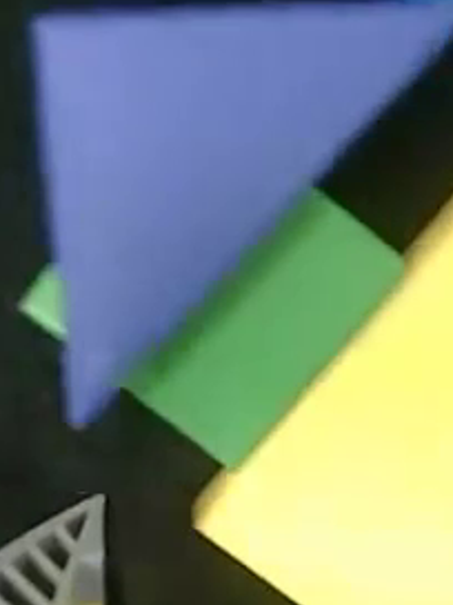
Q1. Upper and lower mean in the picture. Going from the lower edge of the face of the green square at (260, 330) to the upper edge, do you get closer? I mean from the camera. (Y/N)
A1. Y

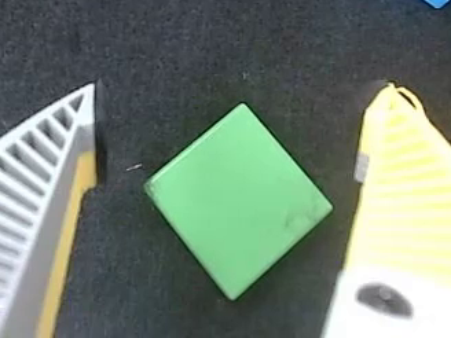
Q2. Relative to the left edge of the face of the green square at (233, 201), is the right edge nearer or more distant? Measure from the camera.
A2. more distant

